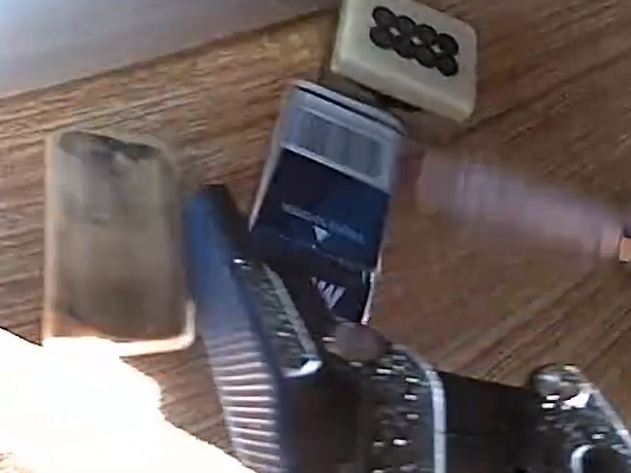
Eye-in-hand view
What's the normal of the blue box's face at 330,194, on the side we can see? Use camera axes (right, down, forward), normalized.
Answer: [0.38, -0.37, -0.85]
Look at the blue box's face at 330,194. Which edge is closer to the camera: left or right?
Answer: Left
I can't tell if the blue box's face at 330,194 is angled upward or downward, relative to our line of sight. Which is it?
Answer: Up
